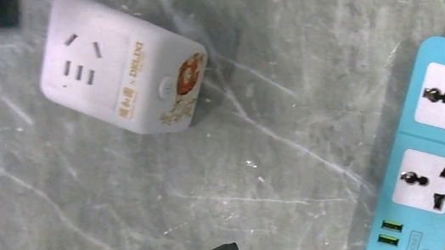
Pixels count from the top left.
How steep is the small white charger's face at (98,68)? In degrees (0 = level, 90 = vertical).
1°
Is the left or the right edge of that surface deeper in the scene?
left
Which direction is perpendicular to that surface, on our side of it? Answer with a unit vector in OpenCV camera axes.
x=-0.38, y=0.02, z=-0.92
